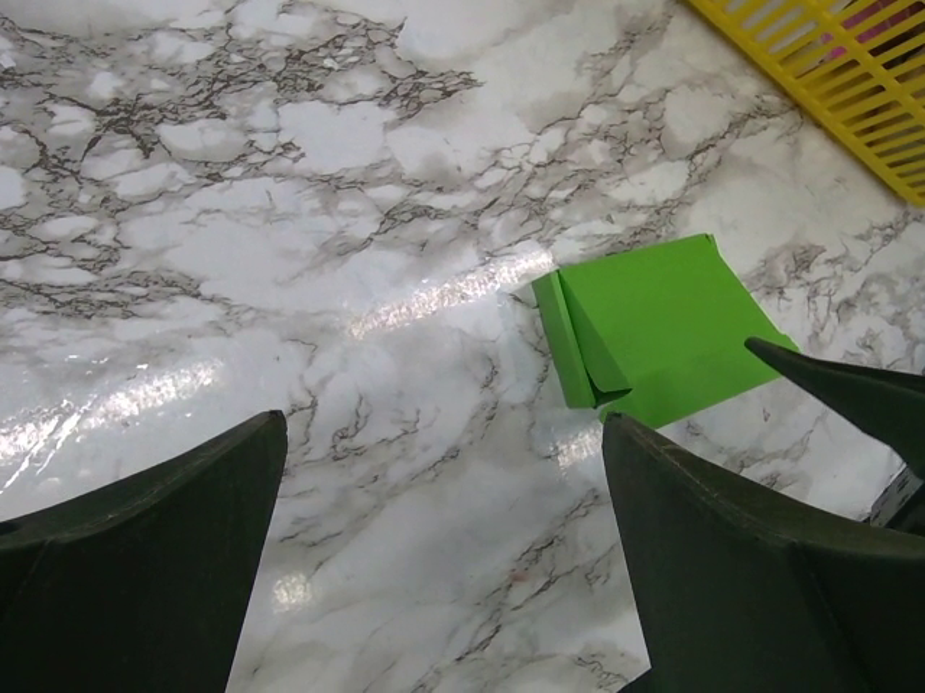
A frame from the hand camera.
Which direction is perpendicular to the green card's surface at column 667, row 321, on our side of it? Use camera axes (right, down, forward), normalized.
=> x=0.18, y=-0.51, z=-0.84
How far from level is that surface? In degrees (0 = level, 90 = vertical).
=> 25 degrees
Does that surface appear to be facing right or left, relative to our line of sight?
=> Right
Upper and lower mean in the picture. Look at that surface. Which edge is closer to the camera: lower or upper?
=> The lower edge
